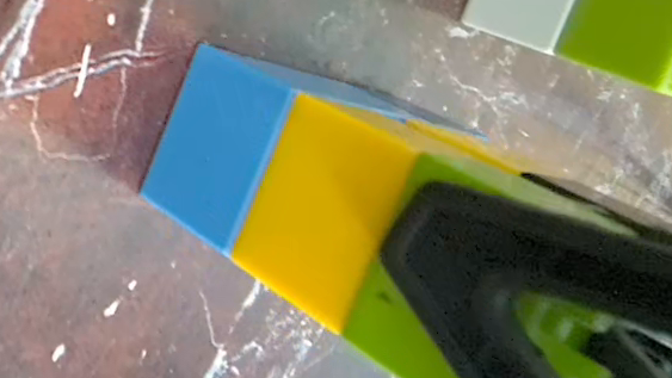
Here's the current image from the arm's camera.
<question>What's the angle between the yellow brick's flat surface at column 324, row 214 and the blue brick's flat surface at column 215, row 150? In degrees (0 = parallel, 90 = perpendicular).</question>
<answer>6°</answer>
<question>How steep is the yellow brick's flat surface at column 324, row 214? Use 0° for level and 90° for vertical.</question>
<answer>68°</answer>
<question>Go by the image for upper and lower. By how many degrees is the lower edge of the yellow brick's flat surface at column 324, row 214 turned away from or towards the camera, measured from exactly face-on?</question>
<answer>14° away</answer>
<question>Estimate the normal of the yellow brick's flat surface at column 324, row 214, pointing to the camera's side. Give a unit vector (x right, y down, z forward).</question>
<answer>(-0.07, 0.22, -0.97)</answer>
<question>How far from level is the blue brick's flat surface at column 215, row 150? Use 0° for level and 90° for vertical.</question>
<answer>73°</answer>
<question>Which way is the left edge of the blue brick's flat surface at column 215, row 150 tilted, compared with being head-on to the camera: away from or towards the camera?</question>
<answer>away</answer>
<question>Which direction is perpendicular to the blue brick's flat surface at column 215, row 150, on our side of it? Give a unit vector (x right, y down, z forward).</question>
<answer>(-0.13, 0.13, -0.98)</answer>
